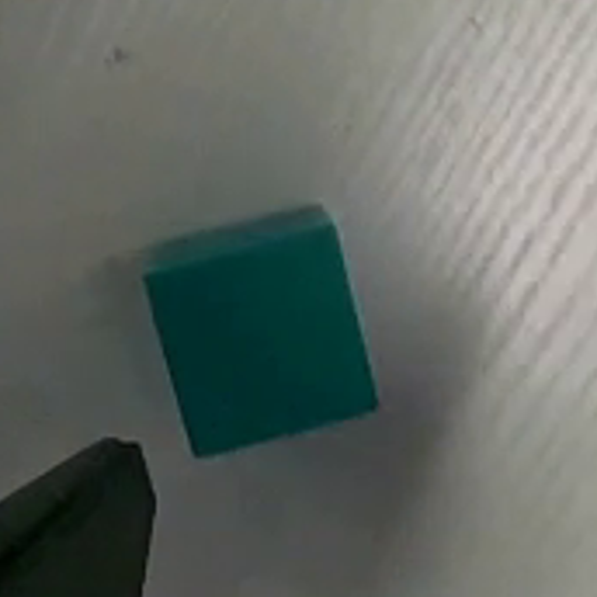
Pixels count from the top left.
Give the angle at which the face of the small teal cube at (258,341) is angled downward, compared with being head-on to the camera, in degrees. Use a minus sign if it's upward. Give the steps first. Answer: Normal (right, down, forward): x=0.05, y=0.20, z=-0.98
Result: 13
